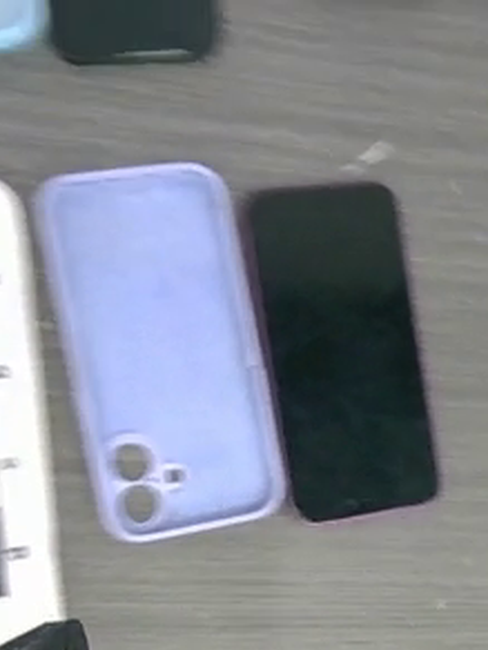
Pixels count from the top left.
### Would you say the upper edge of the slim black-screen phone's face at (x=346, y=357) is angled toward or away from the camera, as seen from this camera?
Away

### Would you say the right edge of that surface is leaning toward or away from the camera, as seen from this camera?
Away

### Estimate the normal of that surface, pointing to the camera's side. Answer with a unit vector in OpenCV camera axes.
(0.11, -0.22, -0.97)

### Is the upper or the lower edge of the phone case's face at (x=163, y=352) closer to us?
Lower

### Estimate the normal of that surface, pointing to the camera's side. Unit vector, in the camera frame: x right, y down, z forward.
(0.10, -0.17, -0.98)

